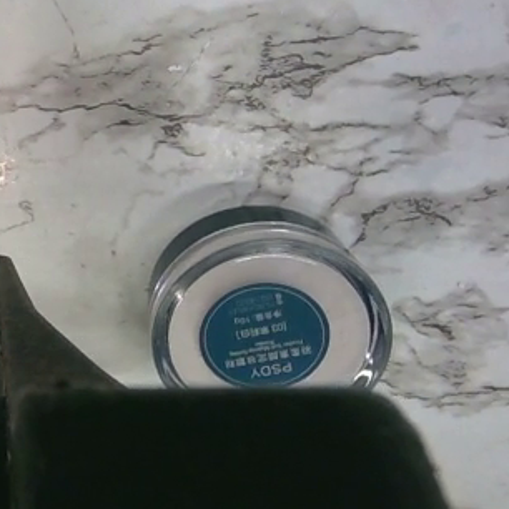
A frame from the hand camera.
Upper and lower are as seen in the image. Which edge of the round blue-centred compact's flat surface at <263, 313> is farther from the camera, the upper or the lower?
the lower edge
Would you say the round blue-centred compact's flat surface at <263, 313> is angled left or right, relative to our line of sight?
right
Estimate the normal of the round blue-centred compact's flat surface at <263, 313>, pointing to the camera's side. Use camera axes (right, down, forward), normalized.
[0.17, 0.40, -0.90]
